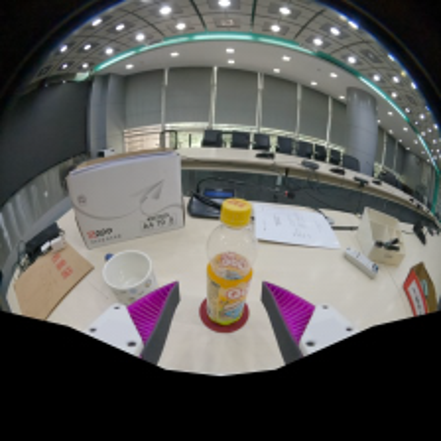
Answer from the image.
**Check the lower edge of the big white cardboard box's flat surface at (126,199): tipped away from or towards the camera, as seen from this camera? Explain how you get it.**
Normal (right, down, forward): x=0.47, y=0.49, z=-0.73
Result: away from the camera

